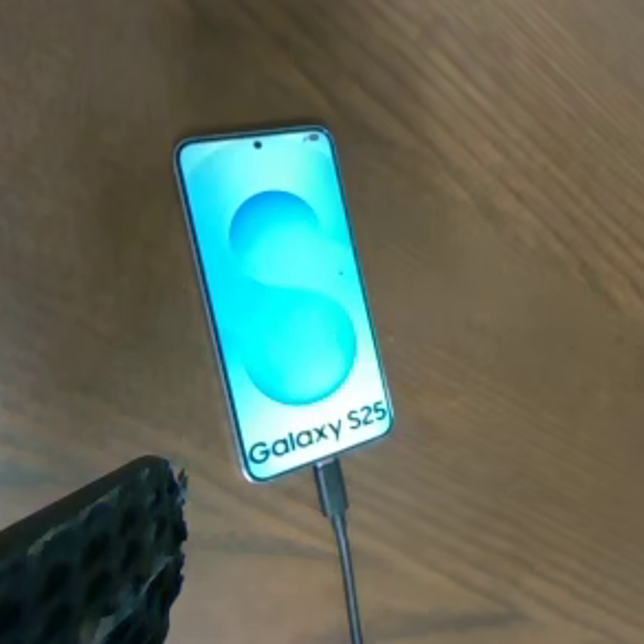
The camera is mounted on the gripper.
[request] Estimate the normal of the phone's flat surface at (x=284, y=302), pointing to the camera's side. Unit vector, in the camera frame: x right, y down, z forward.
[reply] x=0.33, y=0.01, z=-0.94
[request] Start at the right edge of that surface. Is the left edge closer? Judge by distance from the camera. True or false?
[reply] True.
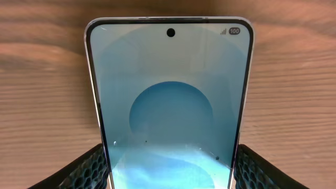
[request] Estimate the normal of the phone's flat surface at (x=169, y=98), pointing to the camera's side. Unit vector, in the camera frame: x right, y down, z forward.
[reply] x=0.03, y=0.34, z=-0.94
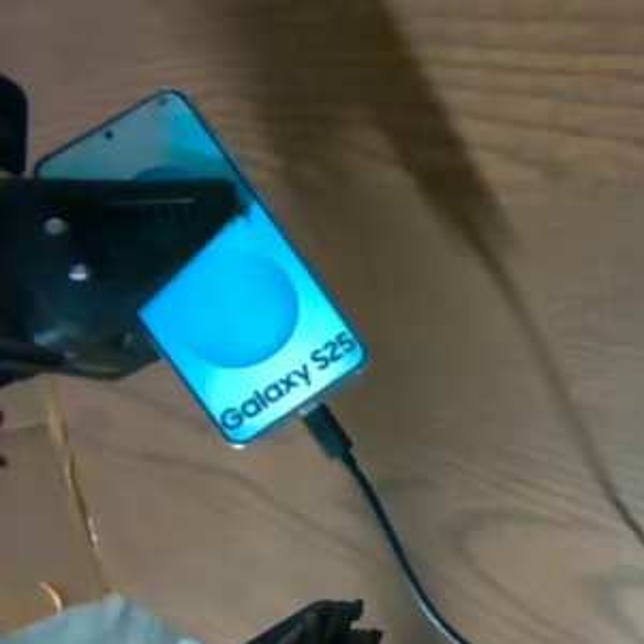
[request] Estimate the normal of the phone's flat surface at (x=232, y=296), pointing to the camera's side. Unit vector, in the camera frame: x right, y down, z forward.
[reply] x=-0.31, y=-0.10, z=-0.94
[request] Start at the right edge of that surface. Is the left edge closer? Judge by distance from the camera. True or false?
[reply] False.
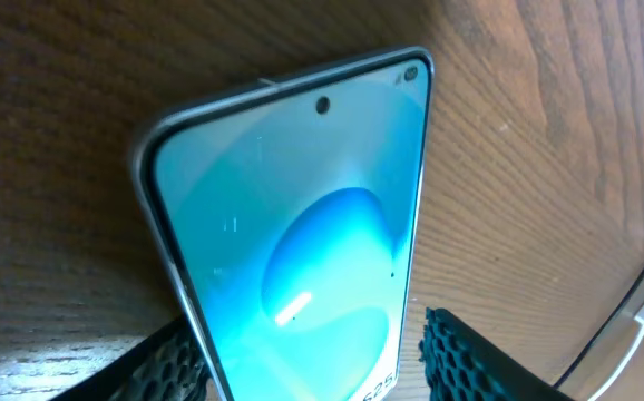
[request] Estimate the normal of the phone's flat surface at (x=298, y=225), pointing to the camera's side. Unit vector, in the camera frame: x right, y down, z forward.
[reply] x=0.60, y=0.42, z=-0.68
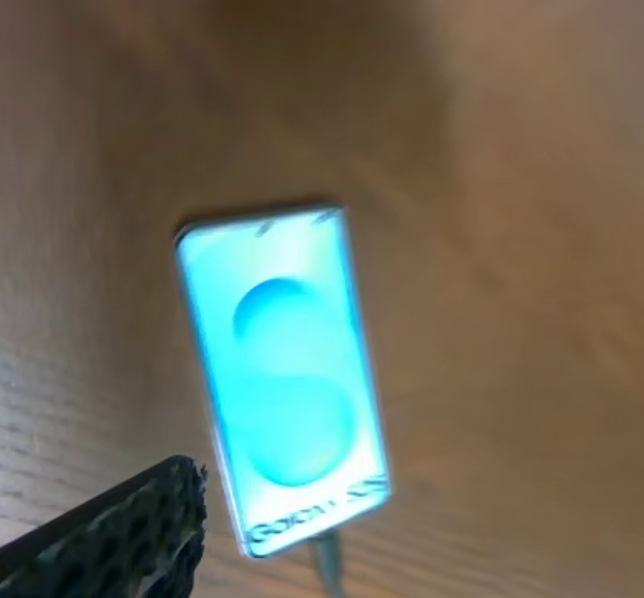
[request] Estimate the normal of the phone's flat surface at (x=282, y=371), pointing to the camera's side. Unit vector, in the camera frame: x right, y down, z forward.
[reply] x=0.34, y=0.10, z=-0.93
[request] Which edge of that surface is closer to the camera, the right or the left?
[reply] Left.
